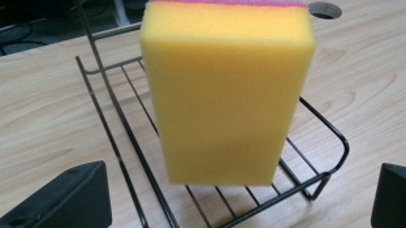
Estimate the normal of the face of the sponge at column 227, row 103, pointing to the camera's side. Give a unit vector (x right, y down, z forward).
(-0.03, 0.69, -0.72)
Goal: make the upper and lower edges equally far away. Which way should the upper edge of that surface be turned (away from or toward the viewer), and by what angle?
turn it 42 degrees away from the viewer
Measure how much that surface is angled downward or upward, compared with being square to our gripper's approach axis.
35 degrees down
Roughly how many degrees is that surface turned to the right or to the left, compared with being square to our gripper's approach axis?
1 degree left
